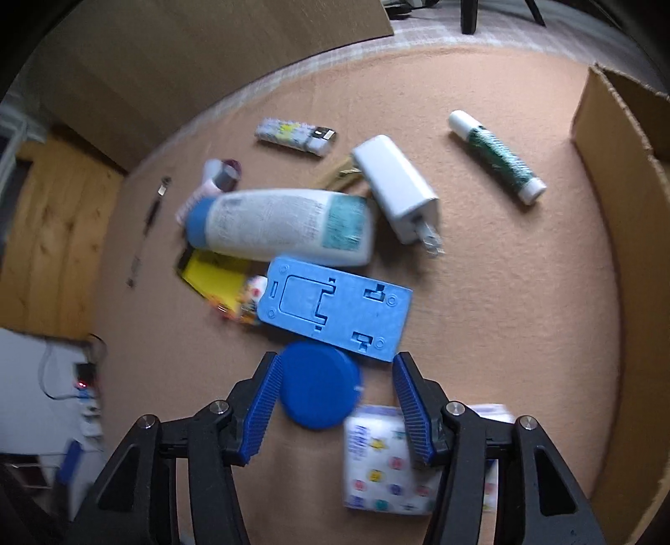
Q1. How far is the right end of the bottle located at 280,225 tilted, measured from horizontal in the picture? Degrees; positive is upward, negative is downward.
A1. -2

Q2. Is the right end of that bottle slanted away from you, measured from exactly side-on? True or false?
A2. False

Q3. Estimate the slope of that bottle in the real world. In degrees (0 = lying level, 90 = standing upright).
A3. 6°

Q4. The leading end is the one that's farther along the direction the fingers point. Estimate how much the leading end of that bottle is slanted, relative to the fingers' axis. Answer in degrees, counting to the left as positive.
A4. 70

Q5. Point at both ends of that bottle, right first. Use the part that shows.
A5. 374,231 and 186,224

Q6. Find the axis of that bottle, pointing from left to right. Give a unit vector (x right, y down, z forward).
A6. x=0.94, y=0.13, z=-0.33

